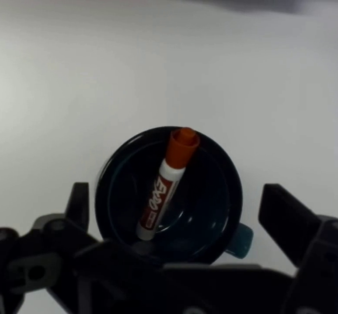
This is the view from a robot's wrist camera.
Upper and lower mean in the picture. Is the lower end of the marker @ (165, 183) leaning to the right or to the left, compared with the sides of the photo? Left.
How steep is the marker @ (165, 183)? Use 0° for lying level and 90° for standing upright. 45°.
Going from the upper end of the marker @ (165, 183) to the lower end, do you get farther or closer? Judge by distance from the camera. Farther.
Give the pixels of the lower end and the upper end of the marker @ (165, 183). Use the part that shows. (142, 240) and (188, 127)
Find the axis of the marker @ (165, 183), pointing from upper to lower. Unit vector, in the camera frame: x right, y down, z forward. [-0.28, 0.73, 0.62]
